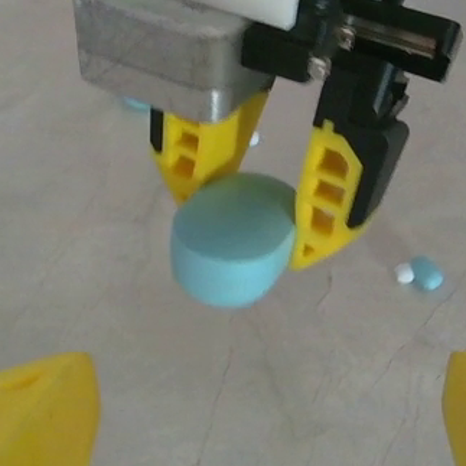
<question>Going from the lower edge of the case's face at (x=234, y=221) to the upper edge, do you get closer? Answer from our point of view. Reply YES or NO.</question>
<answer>NO</answer>
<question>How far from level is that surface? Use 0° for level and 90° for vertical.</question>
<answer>8 degrees</answer>
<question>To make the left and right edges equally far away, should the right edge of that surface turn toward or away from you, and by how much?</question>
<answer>Turn it 4 degrees toward me</answer>
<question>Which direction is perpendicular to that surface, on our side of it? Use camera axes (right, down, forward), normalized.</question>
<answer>x=0.05, y=-0.71, z=-0.70</answer>
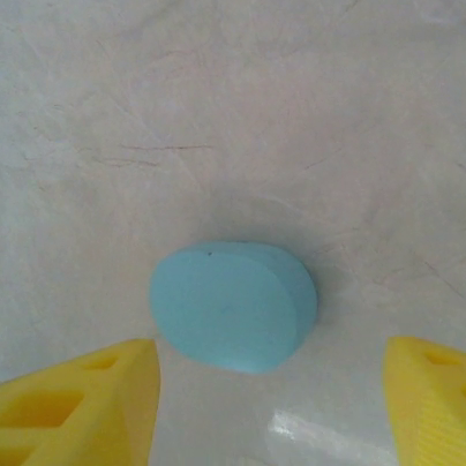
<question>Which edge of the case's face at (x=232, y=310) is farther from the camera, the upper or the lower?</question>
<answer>Lower</answer>
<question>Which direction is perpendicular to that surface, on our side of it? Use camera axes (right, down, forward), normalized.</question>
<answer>x=-0.54, y=0.21, z=-0.81</answer>
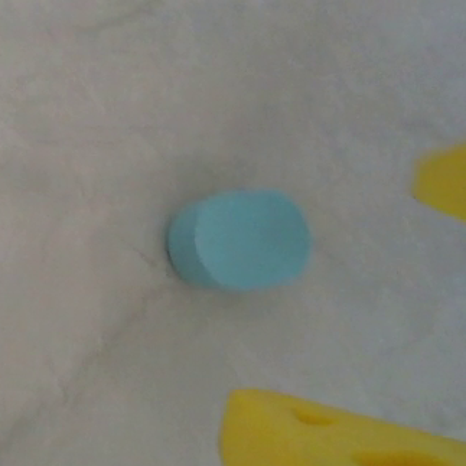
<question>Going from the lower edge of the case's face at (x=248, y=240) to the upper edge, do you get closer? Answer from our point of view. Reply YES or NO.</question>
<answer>NO</answer>
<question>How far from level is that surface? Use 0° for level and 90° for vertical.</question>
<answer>1 degree</answer>
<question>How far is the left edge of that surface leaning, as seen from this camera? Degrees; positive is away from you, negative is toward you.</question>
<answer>-40</answer>
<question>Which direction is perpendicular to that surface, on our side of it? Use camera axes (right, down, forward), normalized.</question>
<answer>x=0.62, y=-0.13, z=-0.77</answer>
